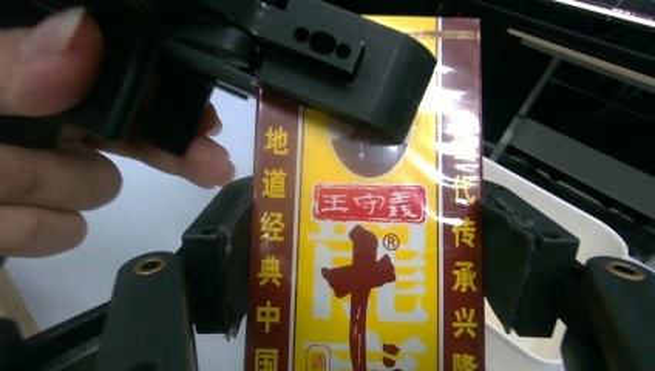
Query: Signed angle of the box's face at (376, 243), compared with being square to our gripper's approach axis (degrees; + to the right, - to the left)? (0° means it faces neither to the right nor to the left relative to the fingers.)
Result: -1
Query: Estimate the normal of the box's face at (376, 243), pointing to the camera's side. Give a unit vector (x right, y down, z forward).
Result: (0.00, -0.24, -0.97)
